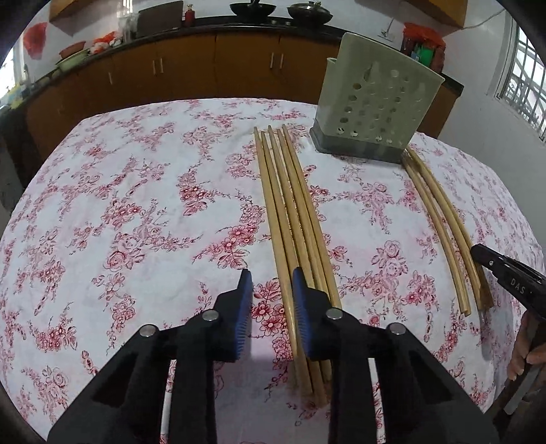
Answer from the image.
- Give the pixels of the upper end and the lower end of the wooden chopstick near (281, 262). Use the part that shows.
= (255, 127) and (305, 396)
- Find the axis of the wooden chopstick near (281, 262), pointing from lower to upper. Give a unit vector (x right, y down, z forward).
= x=-0.15, y=-0.80, z=0.58
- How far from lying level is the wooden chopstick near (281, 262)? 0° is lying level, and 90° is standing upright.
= 0°.
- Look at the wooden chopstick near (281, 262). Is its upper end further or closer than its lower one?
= Further.
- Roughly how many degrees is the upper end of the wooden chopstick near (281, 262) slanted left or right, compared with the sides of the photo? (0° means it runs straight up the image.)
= 10° left.
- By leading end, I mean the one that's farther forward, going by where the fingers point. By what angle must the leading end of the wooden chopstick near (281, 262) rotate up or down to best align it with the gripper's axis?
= Turn it 39° down.
